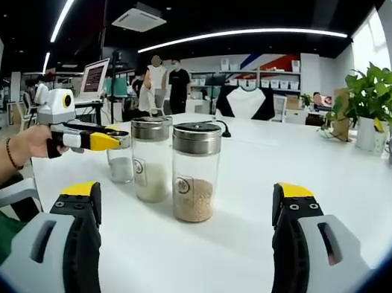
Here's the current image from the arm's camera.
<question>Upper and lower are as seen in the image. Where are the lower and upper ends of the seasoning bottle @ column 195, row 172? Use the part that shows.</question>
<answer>column 189, row 221 and column 199, row 122</answer>
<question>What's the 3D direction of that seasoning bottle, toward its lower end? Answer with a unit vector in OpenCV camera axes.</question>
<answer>[-0.08, 0.94, 0.32]</answer>
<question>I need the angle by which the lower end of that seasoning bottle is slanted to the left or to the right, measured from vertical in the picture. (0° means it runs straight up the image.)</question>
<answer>To the left by 6 deg</answer>
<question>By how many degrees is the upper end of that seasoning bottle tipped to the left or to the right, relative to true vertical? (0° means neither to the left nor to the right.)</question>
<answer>To the right by 2 deg</answer>
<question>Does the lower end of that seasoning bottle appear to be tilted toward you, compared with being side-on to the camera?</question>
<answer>No</answer>
